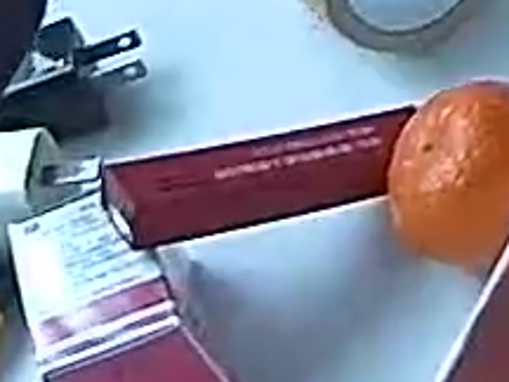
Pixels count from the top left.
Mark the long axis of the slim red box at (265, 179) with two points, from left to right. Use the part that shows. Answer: (108, 215) and (421, 139)
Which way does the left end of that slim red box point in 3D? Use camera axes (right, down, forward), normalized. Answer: (-0.89, 0.25, -0.38)
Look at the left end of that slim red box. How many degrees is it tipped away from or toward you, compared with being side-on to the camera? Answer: 23 degrees toward me.
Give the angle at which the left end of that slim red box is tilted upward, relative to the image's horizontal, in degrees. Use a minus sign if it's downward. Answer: -14
